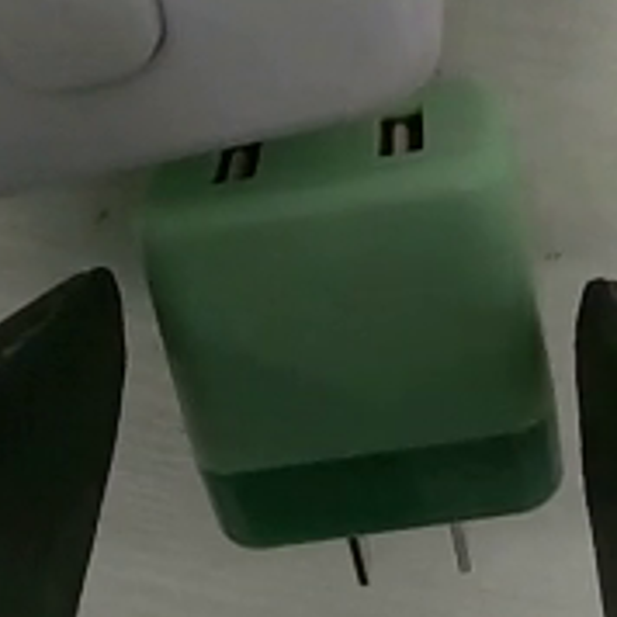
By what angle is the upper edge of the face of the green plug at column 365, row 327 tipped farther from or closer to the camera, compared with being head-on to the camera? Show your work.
Normal (right, down, forward): (-0.05, 0.46, -0.89)
Result: 28 deg closer to the camera.
